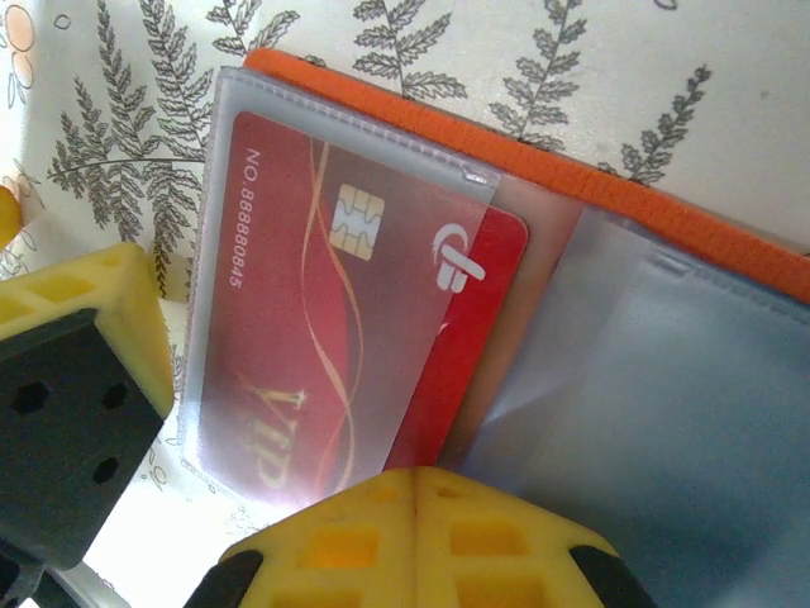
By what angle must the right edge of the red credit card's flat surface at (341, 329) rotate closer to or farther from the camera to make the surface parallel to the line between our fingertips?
turn it farther from the camera by 28°

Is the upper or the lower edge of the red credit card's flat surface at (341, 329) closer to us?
the upper edge

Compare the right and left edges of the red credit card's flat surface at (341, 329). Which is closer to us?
the right edge

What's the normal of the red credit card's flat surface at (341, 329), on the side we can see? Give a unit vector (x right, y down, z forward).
[-0.47, 0.26, -0.84]

